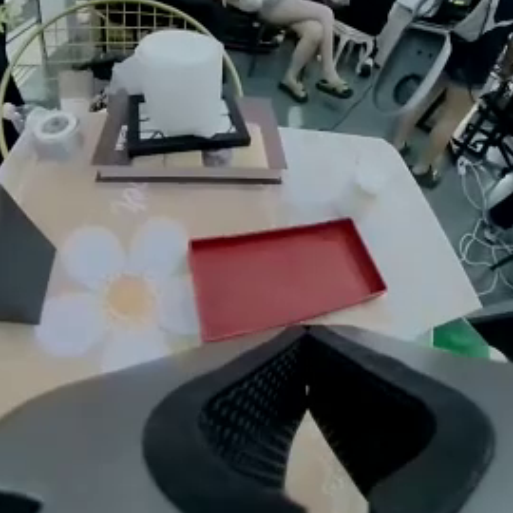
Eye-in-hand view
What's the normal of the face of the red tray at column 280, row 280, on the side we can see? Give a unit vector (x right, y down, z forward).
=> x=0.15, y=-0.46, z=-0.88
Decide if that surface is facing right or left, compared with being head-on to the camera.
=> right
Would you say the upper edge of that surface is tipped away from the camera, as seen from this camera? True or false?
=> true
